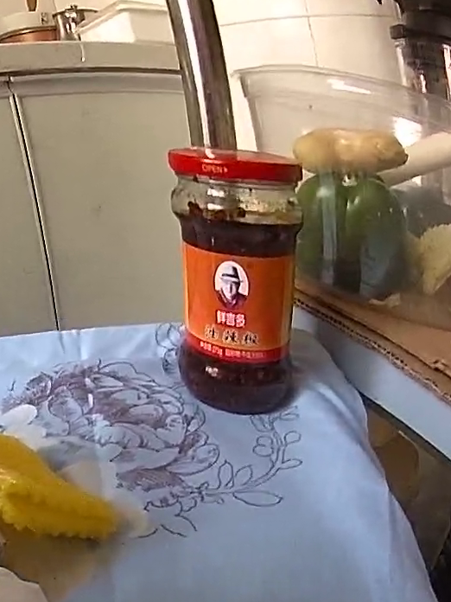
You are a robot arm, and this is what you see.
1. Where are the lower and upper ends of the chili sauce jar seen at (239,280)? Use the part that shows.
(229,411) and (236,150)
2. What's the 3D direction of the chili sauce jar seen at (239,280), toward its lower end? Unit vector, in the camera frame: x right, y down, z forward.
(-0.08, 0.94, 0.35)
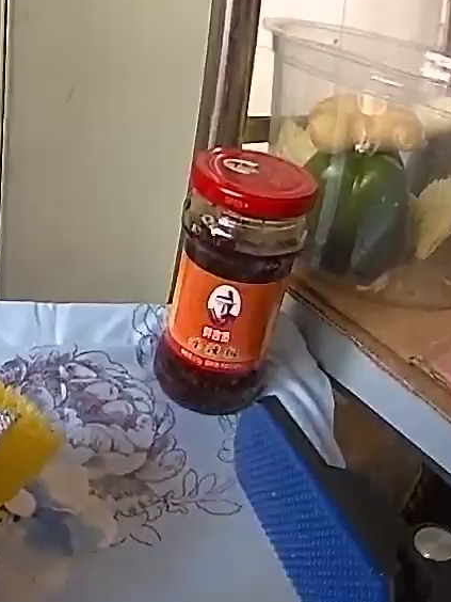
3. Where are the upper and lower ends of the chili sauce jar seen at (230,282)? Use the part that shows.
(255,150) and (199,412)
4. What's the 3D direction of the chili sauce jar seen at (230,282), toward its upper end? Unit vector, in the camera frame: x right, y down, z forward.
(0.18, -0.84, -0.50)
